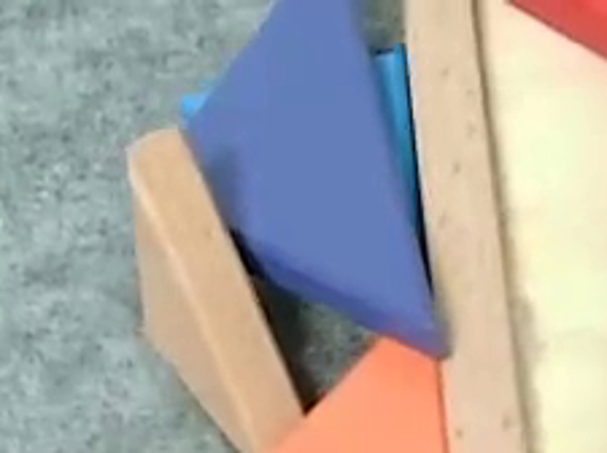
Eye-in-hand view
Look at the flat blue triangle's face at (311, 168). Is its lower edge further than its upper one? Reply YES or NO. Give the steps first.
Normal (right, down, forward): x=-0.29, y=-0.54, z=-0.79
Result: NO
